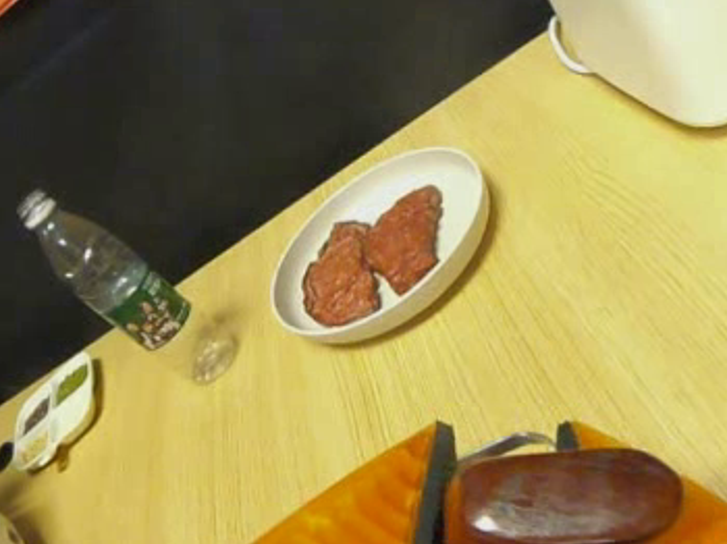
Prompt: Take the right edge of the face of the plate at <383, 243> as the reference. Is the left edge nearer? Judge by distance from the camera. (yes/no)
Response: no

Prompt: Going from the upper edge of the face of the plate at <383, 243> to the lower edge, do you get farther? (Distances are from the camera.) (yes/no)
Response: no

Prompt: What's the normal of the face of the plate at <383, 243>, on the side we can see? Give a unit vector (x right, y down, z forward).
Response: [-0.59, -0.60, -0.54]

